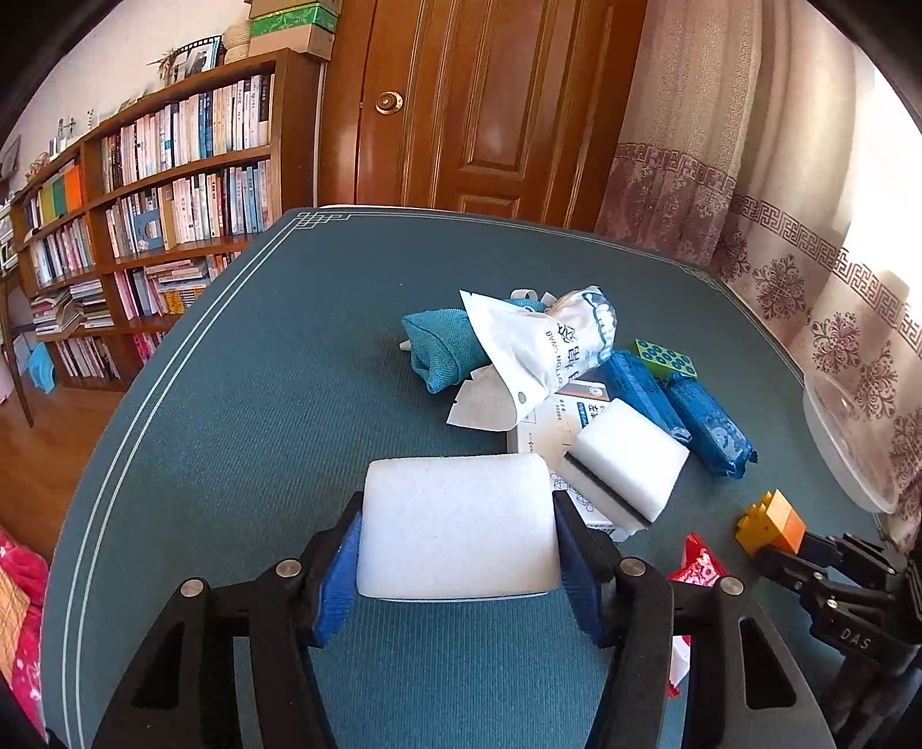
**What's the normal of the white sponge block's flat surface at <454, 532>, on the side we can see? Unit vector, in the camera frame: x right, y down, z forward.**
[-0.05, -0.60, -0.80]

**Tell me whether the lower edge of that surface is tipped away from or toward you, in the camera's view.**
toward

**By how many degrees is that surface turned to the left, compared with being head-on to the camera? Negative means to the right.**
4

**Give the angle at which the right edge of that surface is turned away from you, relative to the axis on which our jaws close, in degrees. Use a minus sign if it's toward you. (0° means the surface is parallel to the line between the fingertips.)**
-4

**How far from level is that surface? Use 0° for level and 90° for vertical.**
15°

